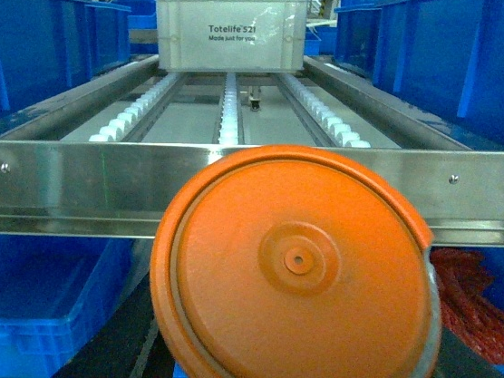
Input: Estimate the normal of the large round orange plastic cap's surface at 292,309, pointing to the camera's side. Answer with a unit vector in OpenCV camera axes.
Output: (0.11, -0.14, -0.98)
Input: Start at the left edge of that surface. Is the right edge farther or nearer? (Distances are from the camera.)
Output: farther
